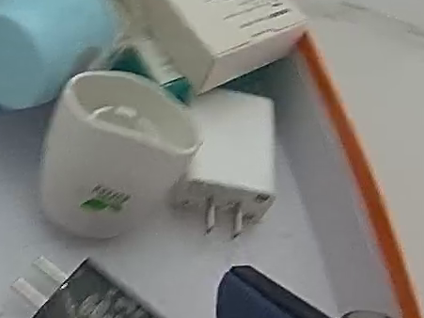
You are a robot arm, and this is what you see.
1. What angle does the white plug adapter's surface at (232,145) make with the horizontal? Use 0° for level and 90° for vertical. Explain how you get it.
Normal (right, down, forward): (0.35, -0.52, -0.78)
Up: (0.29, -0.53, -0.80)
Result: 3°
